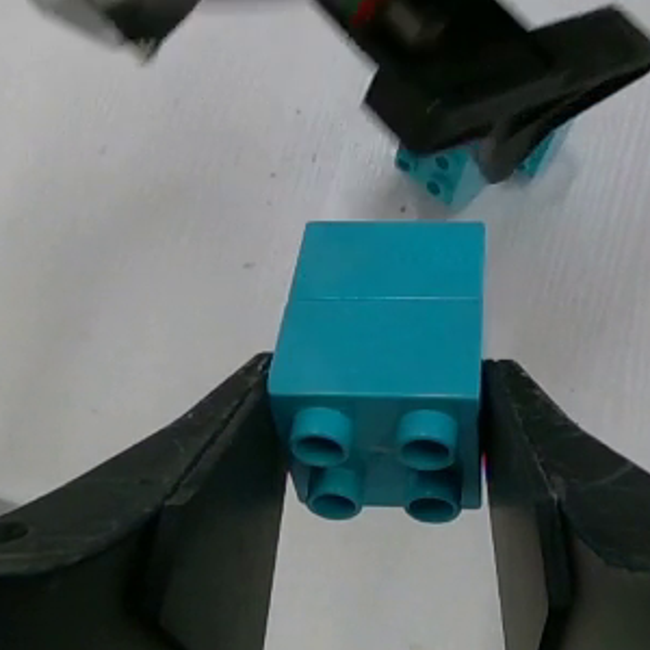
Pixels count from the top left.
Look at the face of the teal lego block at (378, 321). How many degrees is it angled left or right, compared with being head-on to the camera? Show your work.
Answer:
Normal (right, down, forward): [-0.15, -0.64, -0.75]
Result: 8° left
